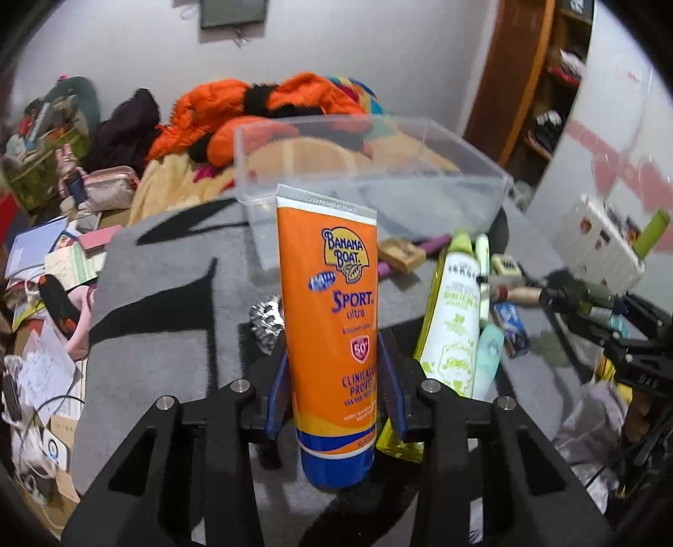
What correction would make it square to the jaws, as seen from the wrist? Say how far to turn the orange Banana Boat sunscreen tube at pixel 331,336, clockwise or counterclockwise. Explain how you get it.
Ends: upper 326,181; lower 337,488
Axis, lower to upper (right, down, forward): [-0.03, -1.00, -0.02]
Fingers: [-0.01, -0.27, 0.96]
Result: Turn it CW by 2 degrees

